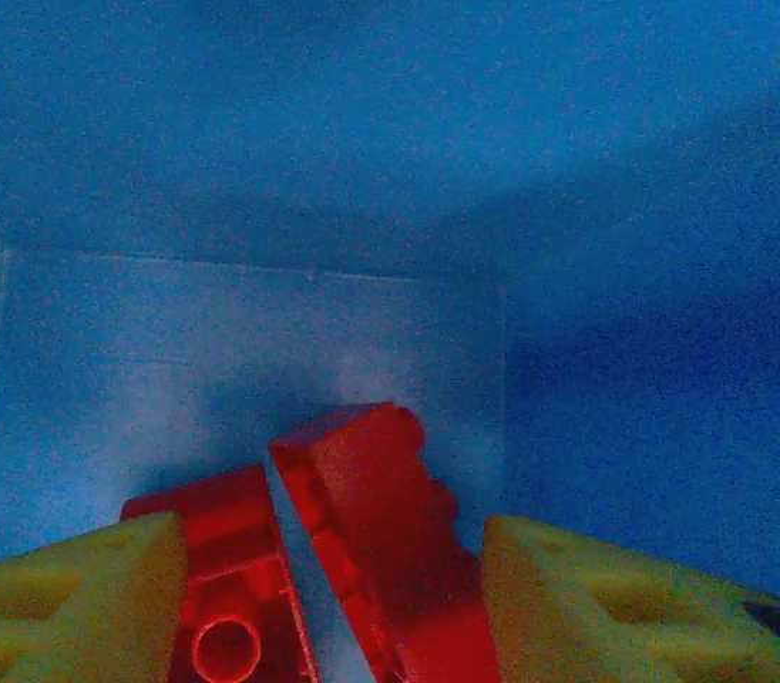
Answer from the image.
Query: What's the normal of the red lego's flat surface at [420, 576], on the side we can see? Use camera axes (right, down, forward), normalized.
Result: x=0.28, y=-0.22, z=-0.93
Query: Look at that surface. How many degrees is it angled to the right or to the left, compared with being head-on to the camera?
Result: To the right by 19 degrees.
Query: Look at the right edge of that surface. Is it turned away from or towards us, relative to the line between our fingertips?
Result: Away from us.
